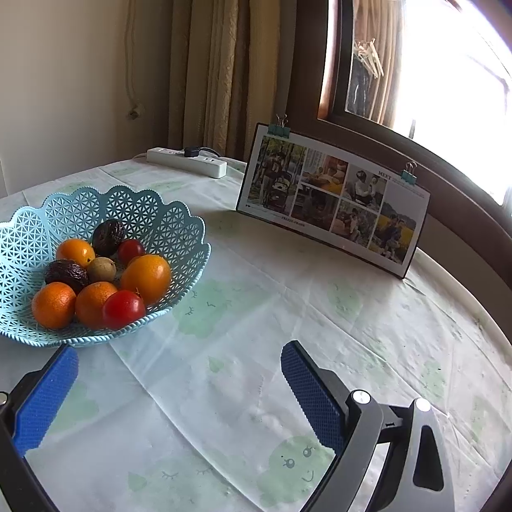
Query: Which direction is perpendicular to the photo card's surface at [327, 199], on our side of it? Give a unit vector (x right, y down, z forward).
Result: x=-0.18, y=0.22, z=-0.96
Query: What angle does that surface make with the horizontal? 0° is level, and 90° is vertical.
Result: 72°.
